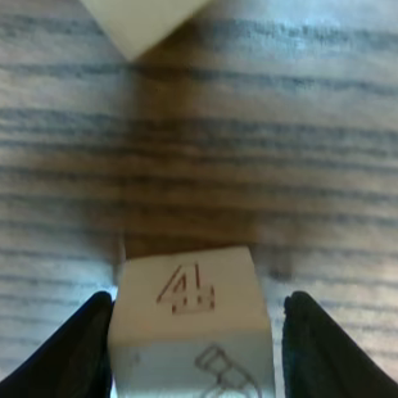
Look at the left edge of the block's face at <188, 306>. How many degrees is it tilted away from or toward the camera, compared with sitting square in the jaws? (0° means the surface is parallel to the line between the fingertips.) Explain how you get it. Normal (right, down, forward): (-0.12, -0.90, -0.41)
Line between the fingertips: (1.00, 0.01, 0.01)
Result: 8 degrees away from the camera.
